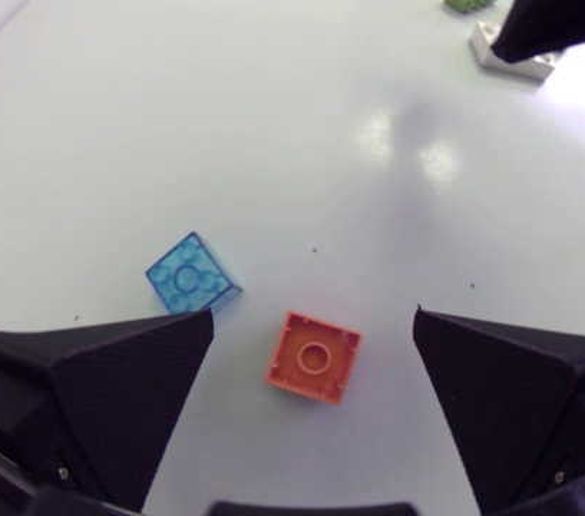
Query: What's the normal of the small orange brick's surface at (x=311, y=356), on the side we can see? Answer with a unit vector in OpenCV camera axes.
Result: [-0.12, -0.10, -0.99]
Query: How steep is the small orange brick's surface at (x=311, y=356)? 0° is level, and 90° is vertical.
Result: 5°.
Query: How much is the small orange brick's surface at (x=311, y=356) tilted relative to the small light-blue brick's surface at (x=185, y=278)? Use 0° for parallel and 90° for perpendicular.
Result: 7°.
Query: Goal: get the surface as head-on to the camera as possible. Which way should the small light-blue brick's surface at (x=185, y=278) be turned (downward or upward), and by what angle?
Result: Turn it downward by 9°.
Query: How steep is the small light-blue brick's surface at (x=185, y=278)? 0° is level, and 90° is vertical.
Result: 2°.
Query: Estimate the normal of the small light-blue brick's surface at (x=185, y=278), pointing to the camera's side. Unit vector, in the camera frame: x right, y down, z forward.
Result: [-0.05, -0.21, -0.98]
